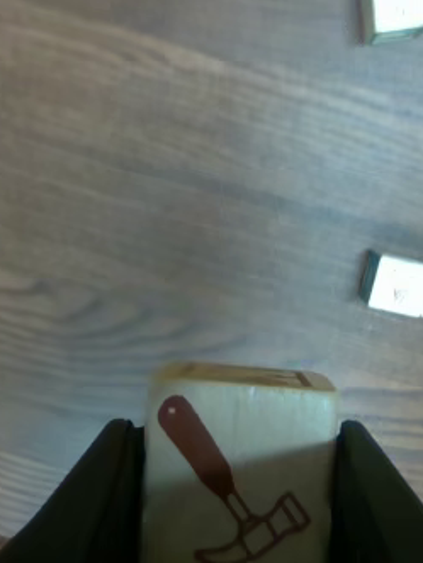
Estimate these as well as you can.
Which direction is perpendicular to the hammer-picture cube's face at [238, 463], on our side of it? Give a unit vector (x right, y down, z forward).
x=0.00, y=0.03, z=-1.00
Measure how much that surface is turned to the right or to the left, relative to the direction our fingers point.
to the right by 1°
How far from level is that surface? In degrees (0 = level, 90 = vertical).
10°
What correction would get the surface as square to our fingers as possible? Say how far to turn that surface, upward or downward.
turn it downward by 27°
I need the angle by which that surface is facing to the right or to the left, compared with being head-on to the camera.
to the right by 3°
